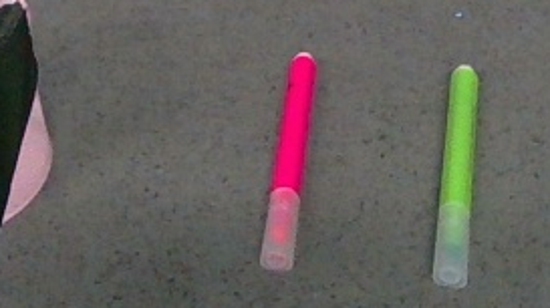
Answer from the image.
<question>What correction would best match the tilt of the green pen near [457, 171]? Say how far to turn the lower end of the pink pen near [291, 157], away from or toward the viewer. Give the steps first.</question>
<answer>Ends: lower [275, 271]; upper [304, 53]
Axis, upper to lower (right, down, forward): [-0.13, 0.81, -0.57]
Other ends: lower [448, 287]; upper [466, 65]
Other axis, upper to lower: [-0.25, 0.78, -0.57]
Result: turn it toward the viewer by 1°</answer>
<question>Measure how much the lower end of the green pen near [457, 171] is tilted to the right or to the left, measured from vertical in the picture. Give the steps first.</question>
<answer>Ends: lower [448, 287]; upper [466, 65]
Result: to the left by 5°</answer>
